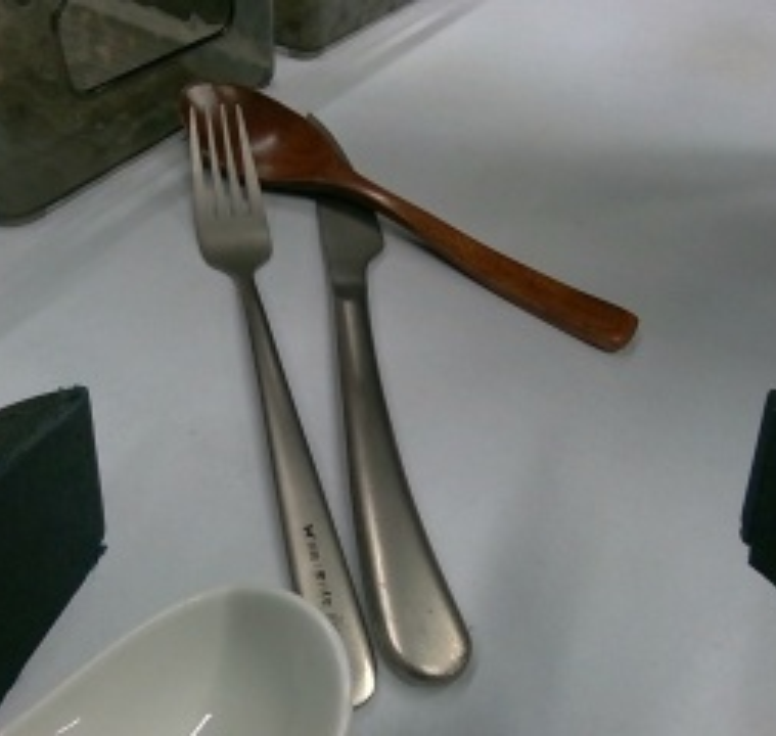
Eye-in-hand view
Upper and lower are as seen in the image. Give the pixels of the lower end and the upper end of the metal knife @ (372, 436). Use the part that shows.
(417, 687) and (331, 201)
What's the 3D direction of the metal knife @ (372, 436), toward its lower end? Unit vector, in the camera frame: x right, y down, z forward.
[0.16, 0.74, -0.66]
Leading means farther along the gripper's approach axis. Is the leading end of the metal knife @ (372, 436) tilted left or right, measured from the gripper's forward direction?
Left
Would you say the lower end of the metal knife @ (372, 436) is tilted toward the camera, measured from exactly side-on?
Yep
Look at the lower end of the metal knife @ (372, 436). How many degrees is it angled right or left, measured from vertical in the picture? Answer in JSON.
{"direction": "right", "degrees": 10}
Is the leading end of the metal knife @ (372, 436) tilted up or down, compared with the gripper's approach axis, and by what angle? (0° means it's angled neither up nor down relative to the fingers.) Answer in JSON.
{"direction": "up", "degrees": 31}
